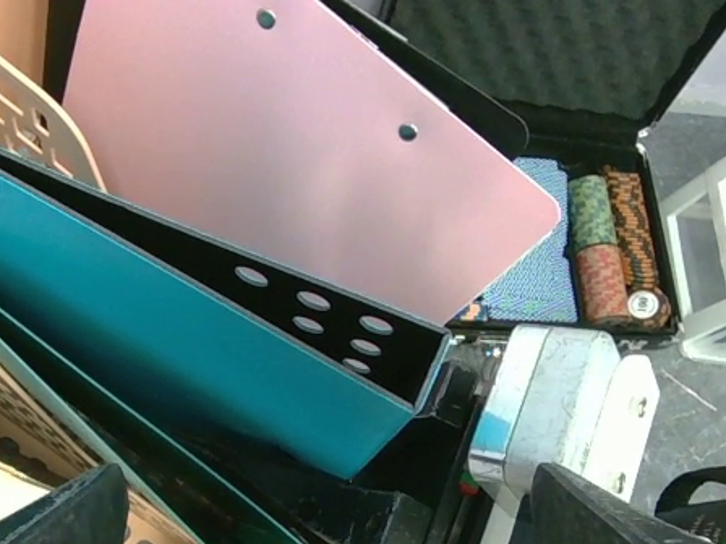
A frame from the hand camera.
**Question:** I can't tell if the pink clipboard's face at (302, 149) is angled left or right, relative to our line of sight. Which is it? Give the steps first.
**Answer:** Normal (right, down, forward): [-0.36, 0.56, -0.74]
Result: left

